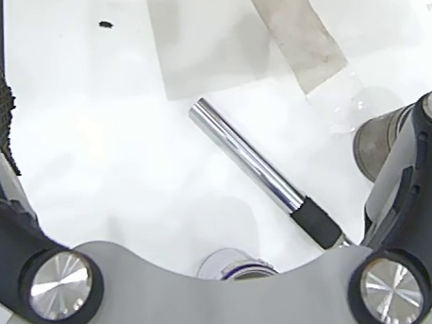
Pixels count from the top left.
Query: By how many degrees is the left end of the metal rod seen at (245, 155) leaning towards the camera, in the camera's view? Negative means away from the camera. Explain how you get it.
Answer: Ends: left (192, 105); right (300, 207)
Axis, right to left (right, down, forward): x=-0.74, y=-0.67, z=-0.03
Result: 4
